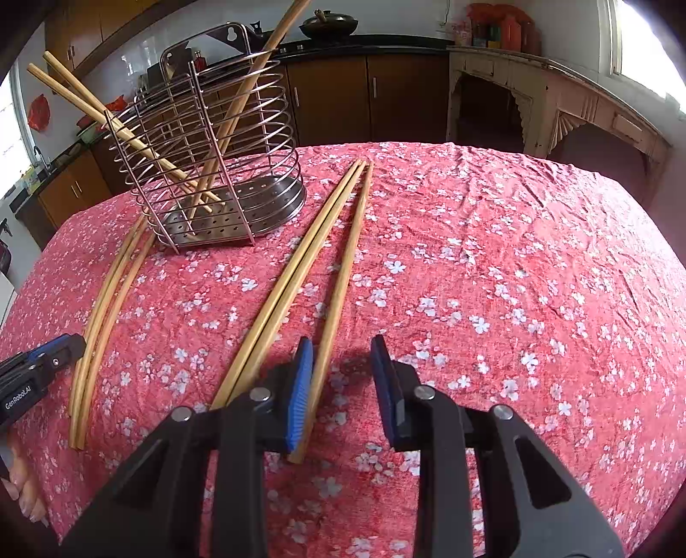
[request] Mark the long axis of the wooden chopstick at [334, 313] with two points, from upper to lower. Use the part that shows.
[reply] [372, 161] and [297, 463]
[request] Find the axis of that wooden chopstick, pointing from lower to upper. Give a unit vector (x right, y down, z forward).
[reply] [0.19, -0.76, 0.62]
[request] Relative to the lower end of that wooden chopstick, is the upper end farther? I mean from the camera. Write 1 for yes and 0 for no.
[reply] 1
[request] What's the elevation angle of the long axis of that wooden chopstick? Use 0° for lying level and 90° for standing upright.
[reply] 0°.
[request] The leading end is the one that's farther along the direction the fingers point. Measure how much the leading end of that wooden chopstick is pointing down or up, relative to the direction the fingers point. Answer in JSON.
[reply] {"direction": "up", "degrees": 37}
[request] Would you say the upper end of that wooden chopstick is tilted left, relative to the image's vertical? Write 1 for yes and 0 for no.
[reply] 0
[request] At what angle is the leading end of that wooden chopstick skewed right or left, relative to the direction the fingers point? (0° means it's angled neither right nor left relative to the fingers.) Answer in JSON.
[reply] {"direction": "right", "degrees": 14}
